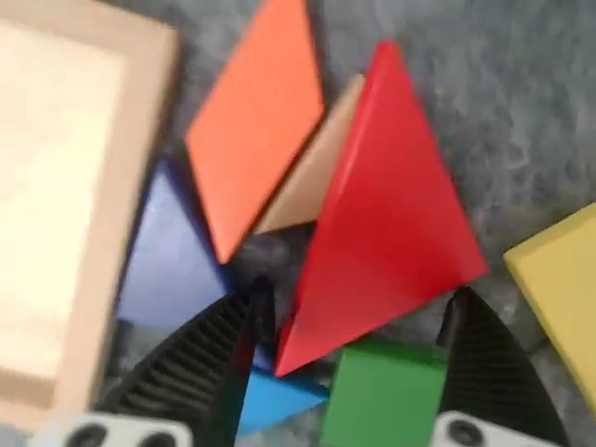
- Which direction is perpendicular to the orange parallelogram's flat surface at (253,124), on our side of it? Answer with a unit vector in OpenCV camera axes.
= [-0.02, 0.28, -0.96]
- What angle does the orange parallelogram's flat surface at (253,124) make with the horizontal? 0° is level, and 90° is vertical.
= 1°
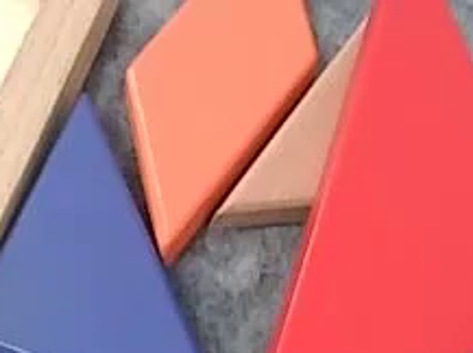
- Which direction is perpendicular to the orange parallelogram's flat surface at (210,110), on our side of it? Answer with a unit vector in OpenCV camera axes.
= [0.09, -0.54, -0.83]
